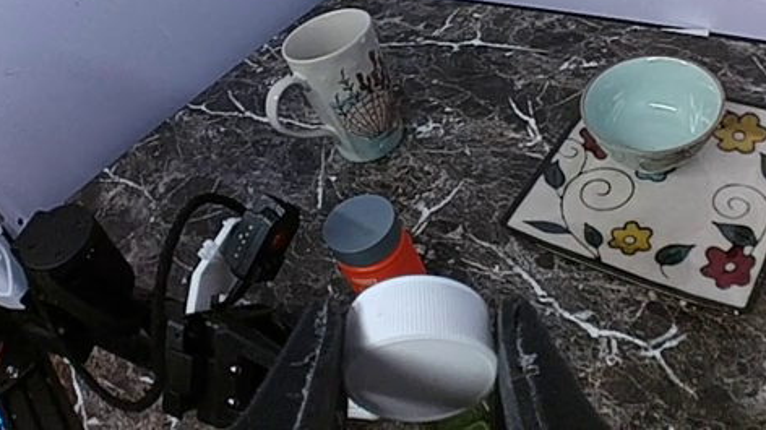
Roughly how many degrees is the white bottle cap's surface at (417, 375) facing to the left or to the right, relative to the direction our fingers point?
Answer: right by 5°
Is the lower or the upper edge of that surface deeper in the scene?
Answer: lower
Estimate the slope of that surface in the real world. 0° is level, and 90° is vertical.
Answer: 76°
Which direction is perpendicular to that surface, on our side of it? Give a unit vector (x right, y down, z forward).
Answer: (0.02, 0.54, -0.84)
